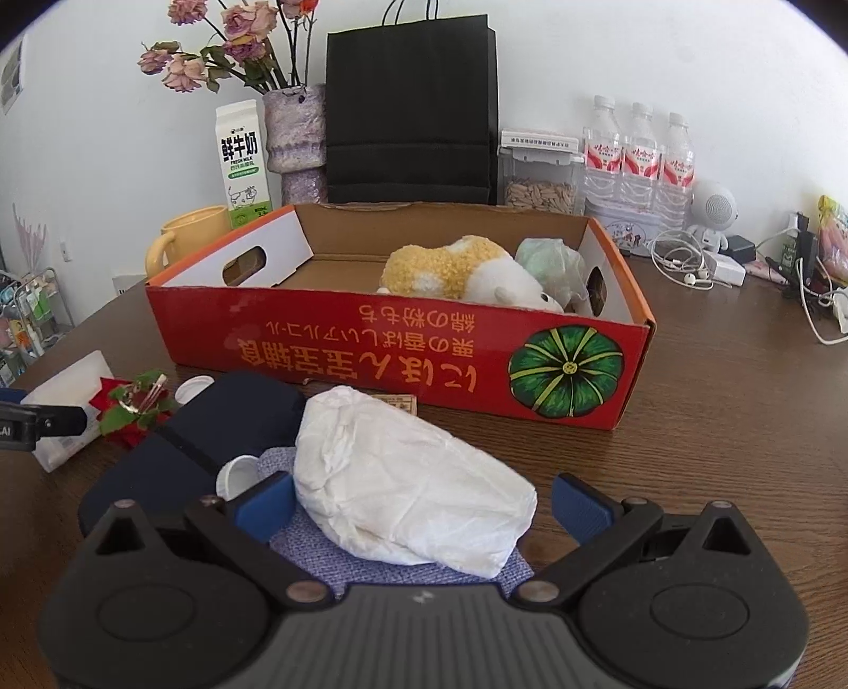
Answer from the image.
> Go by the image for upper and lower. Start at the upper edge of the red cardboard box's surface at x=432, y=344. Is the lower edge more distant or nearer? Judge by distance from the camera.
more distant
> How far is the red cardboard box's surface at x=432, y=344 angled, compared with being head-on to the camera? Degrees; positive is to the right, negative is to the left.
-16
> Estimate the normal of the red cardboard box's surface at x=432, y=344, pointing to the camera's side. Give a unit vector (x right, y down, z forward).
[-0.24, 0.55, -0.80]
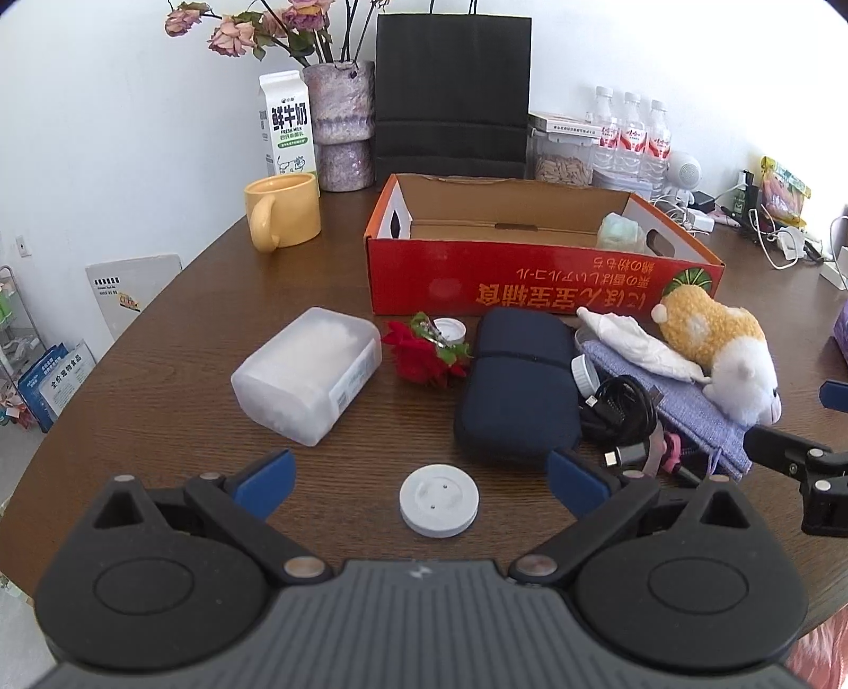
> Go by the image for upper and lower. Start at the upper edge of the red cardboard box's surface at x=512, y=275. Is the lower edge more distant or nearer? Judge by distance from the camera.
more distant
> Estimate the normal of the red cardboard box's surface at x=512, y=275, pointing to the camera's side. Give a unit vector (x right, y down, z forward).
[-0.03, 0.64, -0.77]
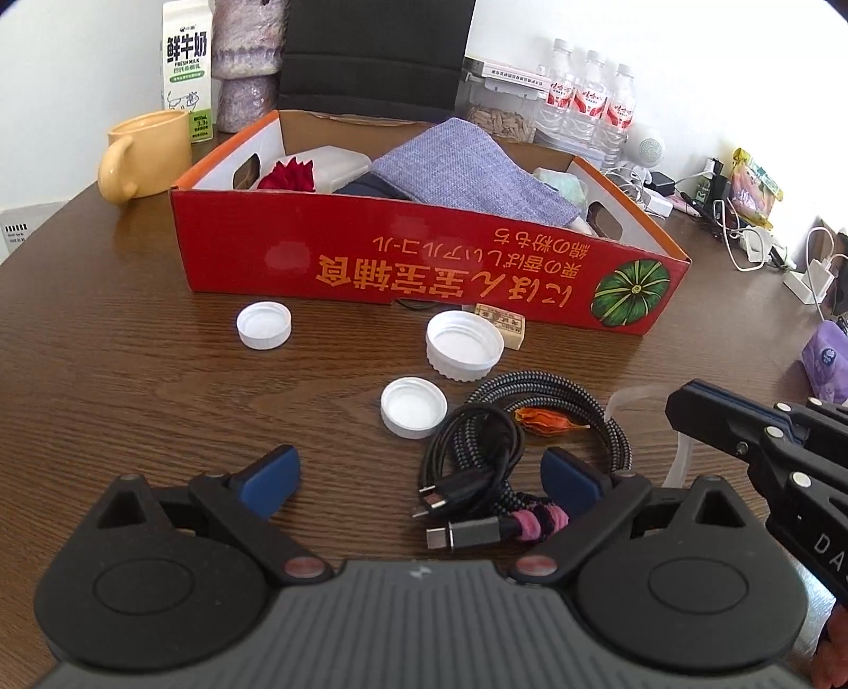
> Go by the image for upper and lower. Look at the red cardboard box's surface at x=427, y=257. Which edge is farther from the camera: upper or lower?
lower
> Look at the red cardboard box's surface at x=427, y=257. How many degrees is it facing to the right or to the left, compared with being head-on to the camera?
4° right
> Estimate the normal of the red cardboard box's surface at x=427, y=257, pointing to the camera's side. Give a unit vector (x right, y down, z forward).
[0.05, 0.73, -0.69]
